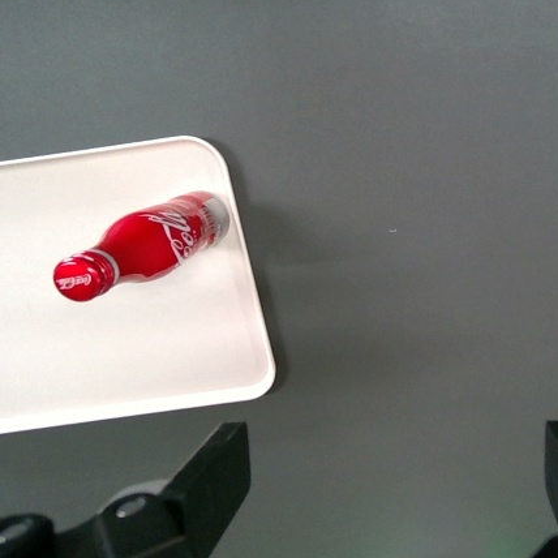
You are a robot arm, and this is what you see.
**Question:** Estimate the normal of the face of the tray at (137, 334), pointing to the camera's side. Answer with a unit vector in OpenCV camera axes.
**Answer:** [-0.22, 0.30, -0.93]

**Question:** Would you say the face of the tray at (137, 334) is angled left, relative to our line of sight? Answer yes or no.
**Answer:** Yes

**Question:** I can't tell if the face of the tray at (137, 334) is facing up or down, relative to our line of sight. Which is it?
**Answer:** Down

